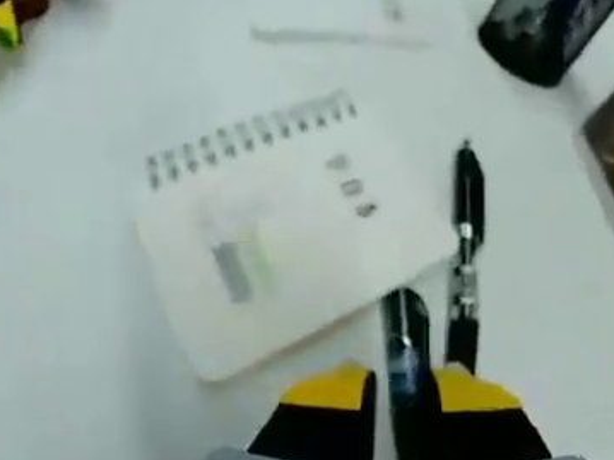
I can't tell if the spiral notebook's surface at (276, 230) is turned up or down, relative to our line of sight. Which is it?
up
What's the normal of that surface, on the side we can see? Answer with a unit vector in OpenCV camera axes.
x=0.07, y=-0.40, z=-0.91
